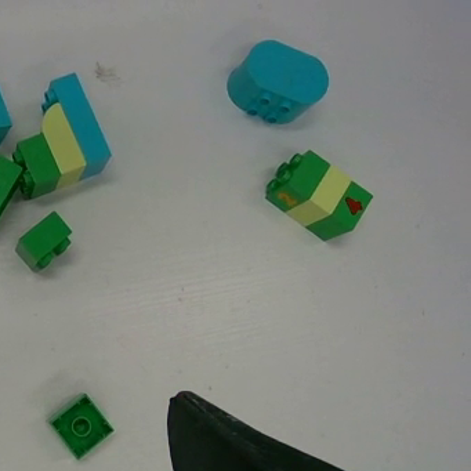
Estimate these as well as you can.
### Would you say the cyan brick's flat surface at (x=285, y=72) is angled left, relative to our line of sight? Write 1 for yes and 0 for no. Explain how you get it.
Normal (right, down, forward): x=0.43, y=-0.25, z=-0.87
Result: 0

